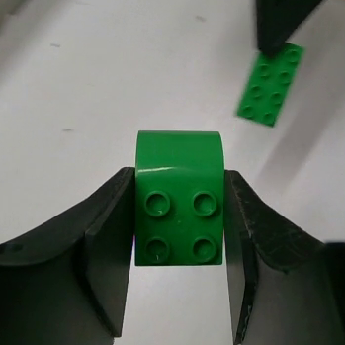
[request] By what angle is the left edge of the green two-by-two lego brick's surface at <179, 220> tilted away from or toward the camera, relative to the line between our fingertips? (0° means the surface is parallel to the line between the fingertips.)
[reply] 3 degrees toward
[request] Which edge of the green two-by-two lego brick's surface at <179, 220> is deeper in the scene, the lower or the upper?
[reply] lower
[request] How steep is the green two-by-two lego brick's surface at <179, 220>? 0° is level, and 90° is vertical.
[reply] 22 degrees
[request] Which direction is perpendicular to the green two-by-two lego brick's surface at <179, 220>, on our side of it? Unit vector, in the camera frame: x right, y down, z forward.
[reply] [-0.01, 0.14, -0.99]
